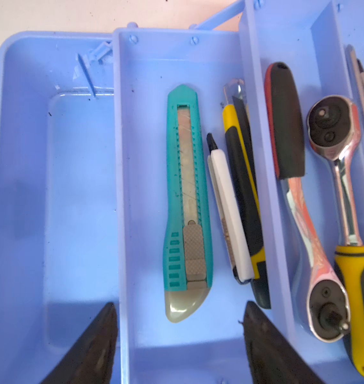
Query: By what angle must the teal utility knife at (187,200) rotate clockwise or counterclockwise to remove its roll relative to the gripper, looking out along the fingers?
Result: turn it clockwise by 2 degrees
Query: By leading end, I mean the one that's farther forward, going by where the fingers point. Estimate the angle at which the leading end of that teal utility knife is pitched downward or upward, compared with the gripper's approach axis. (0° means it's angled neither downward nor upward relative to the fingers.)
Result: upward by 51 degrees
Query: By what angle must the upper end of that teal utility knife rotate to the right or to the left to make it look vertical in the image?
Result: turn it to the right by 2 degrees
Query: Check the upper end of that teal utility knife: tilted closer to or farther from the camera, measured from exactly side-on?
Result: farther from the camera
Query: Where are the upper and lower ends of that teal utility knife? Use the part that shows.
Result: (182,84) and (191,322)
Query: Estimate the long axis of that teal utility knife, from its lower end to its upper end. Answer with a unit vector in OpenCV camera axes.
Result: [-0.03, -0.98, 0.21]
